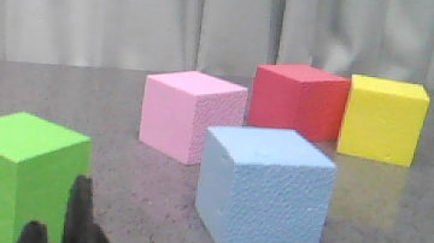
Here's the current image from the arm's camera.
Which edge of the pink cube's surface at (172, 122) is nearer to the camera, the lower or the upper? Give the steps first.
Normal (right, down, forward): [-0.68, 0.12, -0.72]
Result: Upper
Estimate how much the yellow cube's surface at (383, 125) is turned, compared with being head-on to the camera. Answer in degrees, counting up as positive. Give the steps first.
Normal (right, down, forward): [-0.20, 0.29, -0.94]
Result: -17
